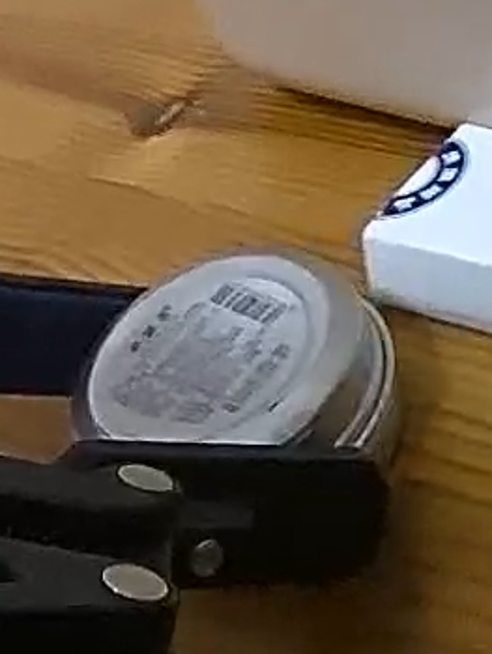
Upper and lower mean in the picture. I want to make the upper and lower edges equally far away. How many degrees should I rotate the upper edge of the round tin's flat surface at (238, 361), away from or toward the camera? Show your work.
Normal (right, down, forward): x=-0.34, y=-0.66, z=-0.67
Result: Turn it 43 deg toward the camera.

